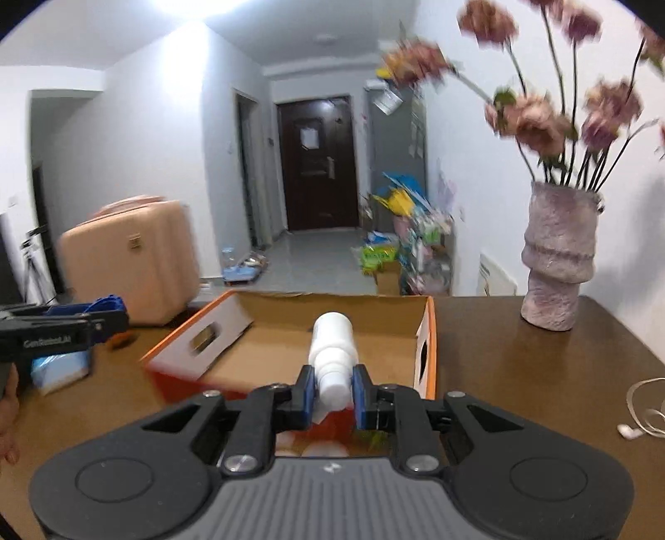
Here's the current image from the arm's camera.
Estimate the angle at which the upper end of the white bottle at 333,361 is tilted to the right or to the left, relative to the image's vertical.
3 degrees left

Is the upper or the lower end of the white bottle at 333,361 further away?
upper

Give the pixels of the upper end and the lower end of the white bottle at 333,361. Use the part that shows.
330,312 and 335,410

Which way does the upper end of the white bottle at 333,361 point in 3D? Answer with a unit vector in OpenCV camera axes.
[-0.04, -0.40, 0.92]

